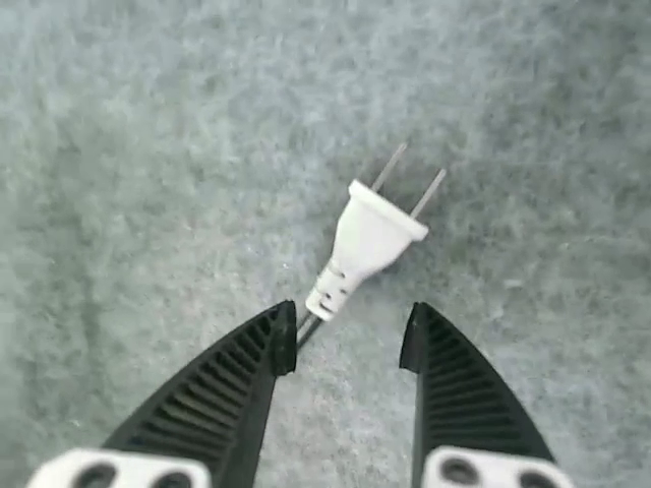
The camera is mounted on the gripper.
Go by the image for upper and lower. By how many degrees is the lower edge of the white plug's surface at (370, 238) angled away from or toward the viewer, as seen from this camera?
away by 25°
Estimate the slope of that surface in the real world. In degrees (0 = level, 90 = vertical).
22°
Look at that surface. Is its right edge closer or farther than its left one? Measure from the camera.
closer
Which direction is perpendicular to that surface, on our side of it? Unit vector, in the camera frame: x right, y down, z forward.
(-0.34, 0.43, -0.84)
